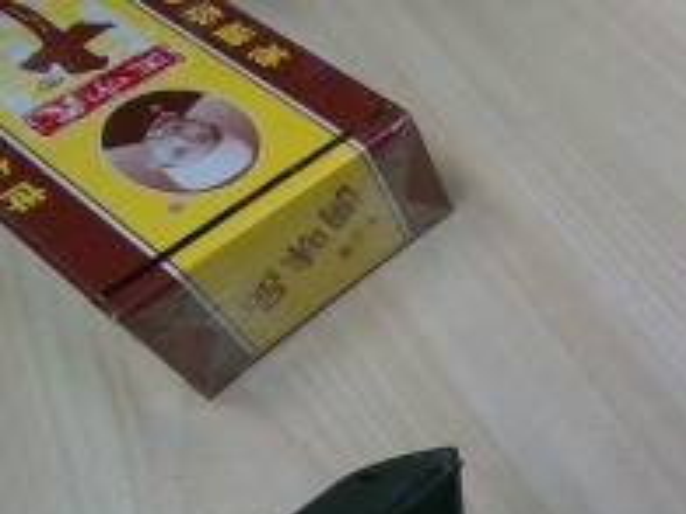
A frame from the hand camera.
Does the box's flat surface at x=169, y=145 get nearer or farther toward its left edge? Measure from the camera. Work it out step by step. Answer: Normal (right, down, forward): (-0.36, -0.65, -0.67)
Result: Farther.
